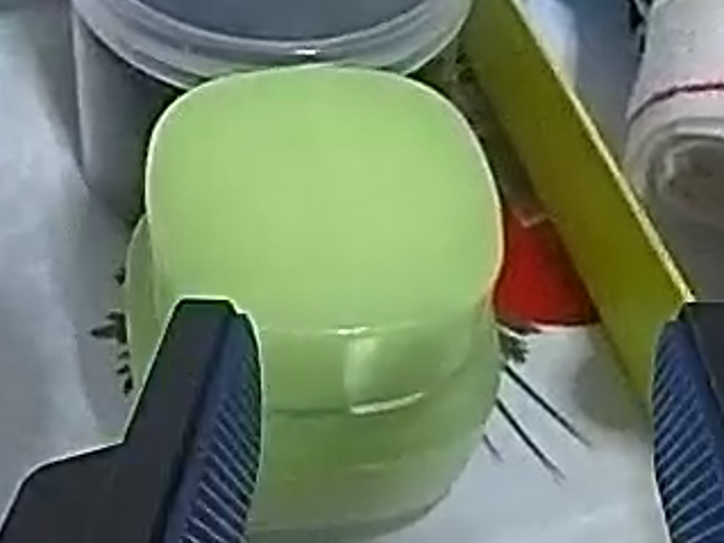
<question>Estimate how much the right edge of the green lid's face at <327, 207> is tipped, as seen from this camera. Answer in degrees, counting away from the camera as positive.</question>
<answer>7</answer>
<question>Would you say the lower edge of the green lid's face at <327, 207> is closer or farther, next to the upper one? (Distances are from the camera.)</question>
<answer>closer</answer>
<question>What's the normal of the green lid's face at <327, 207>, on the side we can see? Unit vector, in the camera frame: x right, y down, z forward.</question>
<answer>(0.12, -0.58, -0.81)</answer>
